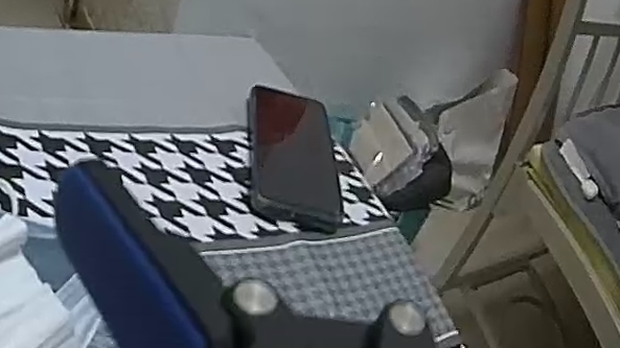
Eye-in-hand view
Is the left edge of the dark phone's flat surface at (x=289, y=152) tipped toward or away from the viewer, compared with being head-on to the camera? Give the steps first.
Normal (right, down, forward): [0.38, -0.76, -0.52]
Result: toward the viewer
